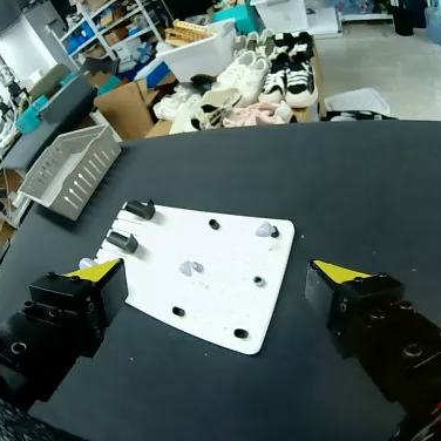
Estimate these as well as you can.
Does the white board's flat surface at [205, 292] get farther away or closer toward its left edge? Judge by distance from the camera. Farther away.
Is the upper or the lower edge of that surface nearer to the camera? Lower.
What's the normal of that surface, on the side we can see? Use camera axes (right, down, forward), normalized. (-0.38, -0.49, -0.78)
